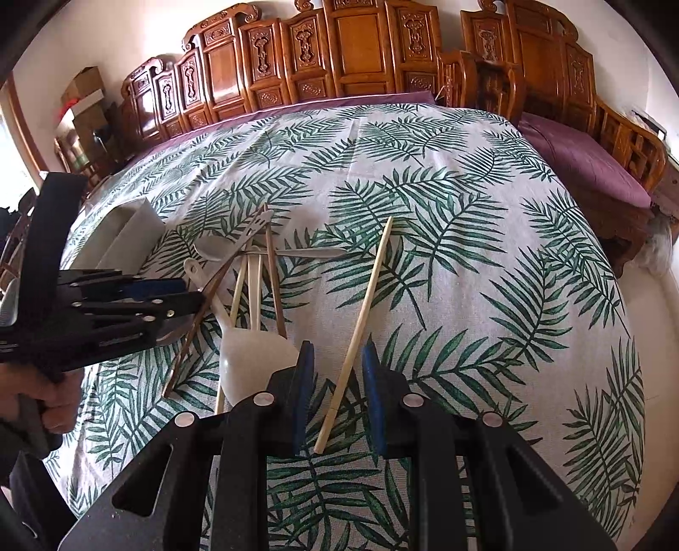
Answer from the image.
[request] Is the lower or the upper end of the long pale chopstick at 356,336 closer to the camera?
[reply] The lower end
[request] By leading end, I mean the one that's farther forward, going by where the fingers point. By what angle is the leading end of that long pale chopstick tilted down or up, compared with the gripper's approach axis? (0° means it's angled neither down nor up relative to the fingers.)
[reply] Up by 42 deg
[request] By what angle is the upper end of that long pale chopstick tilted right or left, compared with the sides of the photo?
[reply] Right by 17 deg
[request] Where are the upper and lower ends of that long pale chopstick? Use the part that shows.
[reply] 390,216 and 318,453
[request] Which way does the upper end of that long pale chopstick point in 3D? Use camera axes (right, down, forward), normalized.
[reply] x=0.30, y=-0.78, z=0.55
